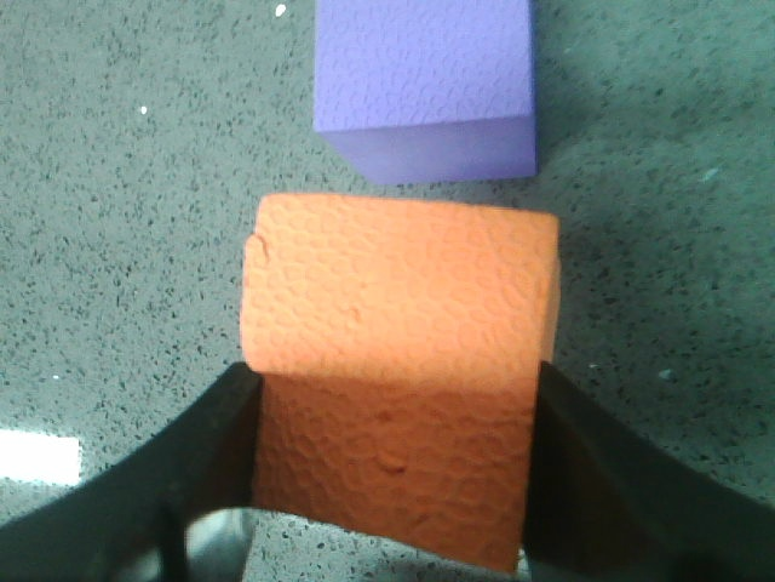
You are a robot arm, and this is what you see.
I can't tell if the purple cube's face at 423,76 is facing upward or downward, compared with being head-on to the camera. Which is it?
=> up
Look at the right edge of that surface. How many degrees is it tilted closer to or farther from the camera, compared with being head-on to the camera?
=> closer by 15°
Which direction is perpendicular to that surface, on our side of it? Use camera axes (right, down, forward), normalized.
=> x=-0.29, y=-0.09, z=-0.95
